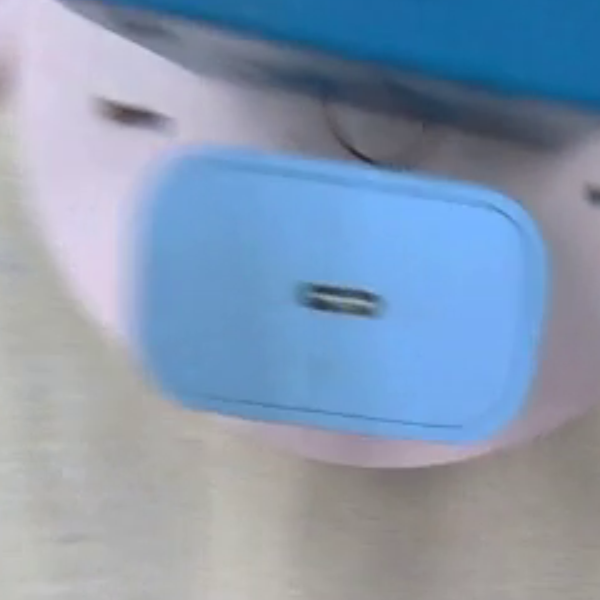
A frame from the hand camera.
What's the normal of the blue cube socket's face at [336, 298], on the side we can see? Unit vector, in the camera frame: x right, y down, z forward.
(-0.12, 0.10, -0.99)
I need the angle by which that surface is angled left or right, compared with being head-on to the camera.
5 degrees left
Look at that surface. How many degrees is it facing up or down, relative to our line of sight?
6 degrees down
